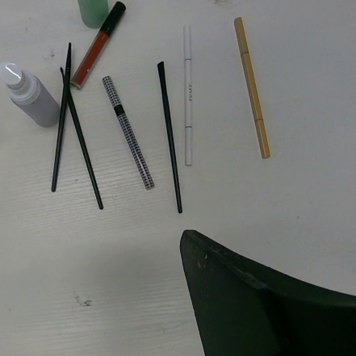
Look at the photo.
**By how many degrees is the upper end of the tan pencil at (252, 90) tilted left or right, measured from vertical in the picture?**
left by 12°

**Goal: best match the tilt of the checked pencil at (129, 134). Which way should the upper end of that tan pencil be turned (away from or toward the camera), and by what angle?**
turn it toward the camera by 5°

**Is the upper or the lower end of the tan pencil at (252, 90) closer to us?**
lower

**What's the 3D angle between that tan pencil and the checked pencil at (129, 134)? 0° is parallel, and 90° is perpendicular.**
12°

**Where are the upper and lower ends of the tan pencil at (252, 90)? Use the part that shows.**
(237, 17) and (266, 158)

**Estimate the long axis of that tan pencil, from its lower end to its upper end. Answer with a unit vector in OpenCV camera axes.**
(-0.18, -0.98, 0.11)

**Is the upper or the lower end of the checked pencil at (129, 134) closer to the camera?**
lower

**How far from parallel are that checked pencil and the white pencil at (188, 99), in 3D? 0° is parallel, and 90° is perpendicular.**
22°

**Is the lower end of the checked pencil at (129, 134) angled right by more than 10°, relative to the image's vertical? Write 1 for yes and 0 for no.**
1

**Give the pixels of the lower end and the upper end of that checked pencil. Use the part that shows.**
(151, 188) and (105, 76)

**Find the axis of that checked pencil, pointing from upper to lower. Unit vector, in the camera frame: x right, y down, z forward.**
(0.38, 0.92, -0.07)

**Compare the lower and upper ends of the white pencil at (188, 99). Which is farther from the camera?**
upper

